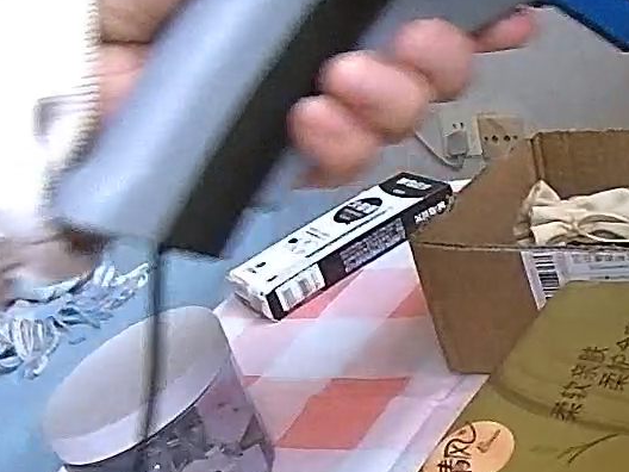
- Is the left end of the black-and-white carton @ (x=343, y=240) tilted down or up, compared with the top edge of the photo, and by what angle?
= 33 degrees down.
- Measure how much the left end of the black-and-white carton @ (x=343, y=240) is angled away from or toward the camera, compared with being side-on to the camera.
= 23 degrees toward the camera.
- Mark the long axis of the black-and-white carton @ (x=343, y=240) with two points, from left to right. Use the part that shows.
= (x=242, y=308) and (x=447, y=177)
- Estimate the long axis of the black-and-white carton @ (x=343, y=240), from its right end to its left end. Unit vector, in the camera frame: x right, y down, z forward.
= x=-0.81, y=0.46, z=-0.37
